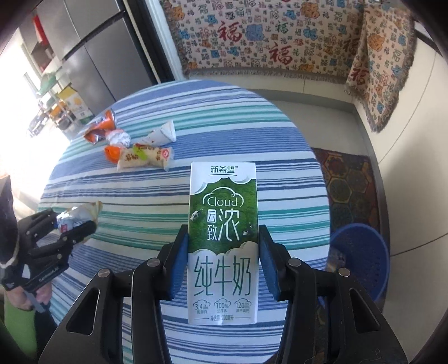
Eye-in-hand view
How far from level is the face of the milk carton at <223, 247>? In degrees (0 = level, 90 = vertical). 13°
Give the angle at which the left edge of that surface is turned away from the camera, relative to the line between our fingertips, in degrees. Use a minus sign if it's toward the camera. -2
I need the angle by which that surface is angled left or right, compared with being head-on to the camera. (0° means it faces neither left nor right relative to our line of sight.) 2° right
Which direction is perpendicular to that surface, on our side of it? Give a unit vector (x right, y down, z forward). (0.04, -0.34, -0.94)
